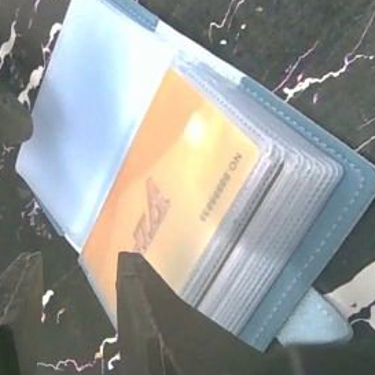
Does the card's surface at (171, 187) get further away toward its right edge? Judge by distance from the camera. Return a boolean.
False
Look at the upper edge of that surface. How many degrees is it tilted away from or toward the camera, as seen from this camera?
6° away
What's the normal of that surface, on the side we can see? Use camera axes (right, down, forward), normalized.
(-0.75, -0.06, -0.66)
